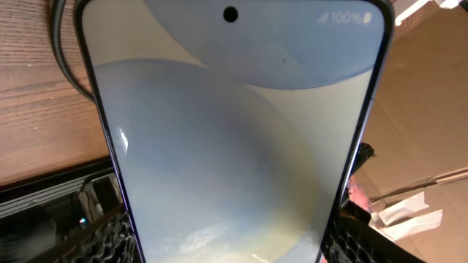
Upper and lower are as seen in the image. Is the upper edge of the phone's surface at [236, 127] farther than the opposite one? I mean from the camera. nope
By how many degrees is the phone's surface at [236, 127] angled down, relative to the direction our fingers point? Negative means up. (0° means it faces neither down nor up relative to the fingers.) 3
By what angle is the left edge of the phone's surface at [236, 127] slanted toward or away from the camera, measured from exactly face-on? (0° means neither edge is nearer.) 2° away
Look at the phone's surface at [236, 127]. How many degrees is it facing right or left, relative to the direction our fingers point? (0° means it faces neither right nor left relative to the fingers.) 2° left
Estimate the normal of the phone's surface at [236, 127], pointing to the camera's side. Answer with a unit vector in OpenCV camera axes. [-0.04, 0.48, -0.88]
